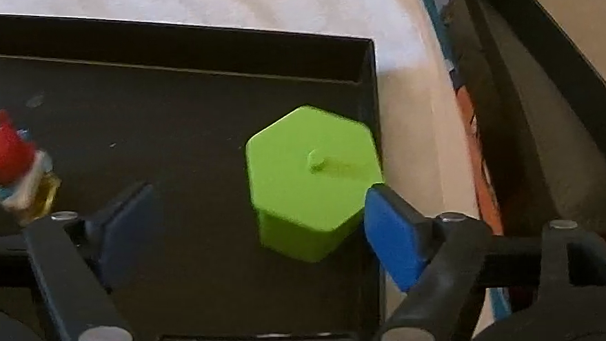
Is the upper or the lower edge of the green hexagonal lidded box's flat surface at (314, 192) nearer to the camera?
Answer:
the lower edge
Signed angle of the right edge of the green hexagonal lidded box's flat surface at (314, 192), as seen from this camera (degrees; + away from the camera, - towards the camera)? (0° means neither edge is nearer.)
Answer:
4
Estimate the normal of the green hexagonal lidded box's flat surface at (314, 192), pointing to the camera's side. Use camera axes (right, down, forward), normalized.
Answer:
x=0.04, y=-0.44, z=-0.89
